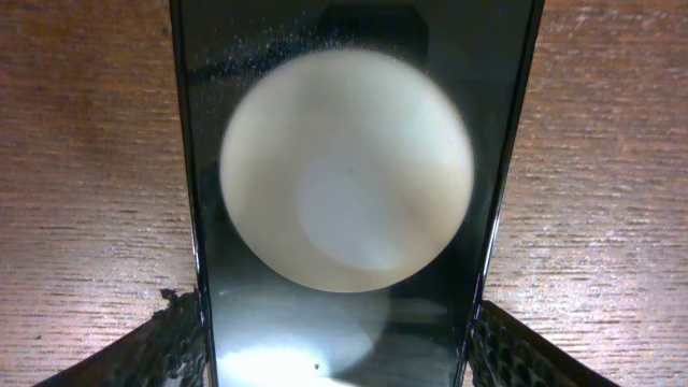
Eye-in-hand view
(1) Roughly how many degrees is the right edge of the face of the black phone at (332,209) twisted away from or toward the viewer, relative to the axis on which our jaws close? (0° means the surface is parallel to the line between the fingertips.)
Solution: 2° toward
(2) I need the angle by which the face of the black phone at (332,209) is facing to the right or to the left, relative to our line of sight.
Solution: 5° left
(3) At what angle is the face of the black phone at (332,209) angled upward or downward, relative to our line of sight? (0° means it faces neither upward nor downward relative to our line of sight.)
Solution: 23° down
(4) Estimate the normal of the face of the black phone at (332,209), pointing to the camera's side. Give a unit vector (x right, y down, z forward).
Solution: x=-0.05, y=0.35, z=-0.93
